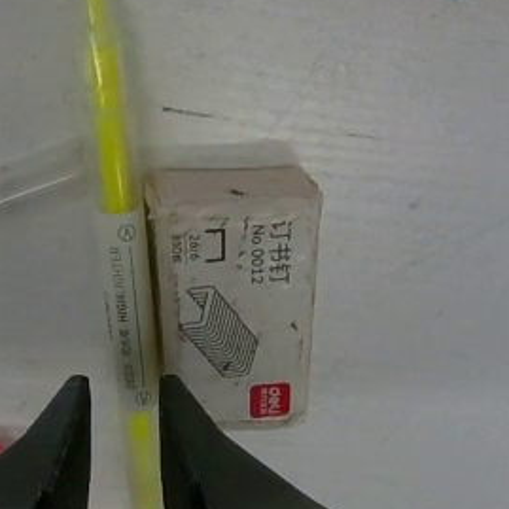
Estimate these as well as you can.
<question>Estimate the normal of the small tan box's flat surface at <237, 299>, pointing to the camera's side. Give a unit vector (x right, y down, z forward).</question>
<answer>(0.18, 0.44, -0.88)</answer>
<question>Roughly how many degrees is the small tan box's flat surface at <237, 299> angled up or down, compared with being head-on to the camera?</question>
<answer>30 degrees down.</answer>
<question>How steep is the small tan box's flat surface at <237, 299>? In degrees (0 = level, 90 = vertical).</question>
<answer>1 degree.</answer>
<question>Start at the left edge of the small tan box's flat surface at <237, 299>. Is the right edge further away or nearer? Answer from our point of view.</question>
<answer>Further away.</answer>
